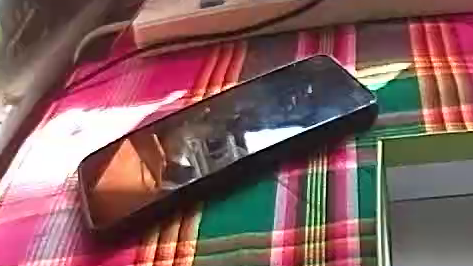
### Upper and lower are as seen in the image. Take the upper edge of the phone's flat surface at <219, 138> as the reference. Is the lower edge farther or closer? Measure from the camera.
Closer.

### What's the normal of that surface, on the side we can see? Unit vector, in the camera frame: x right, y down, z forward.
x=-0.24, y=-0.80, z=-0.54

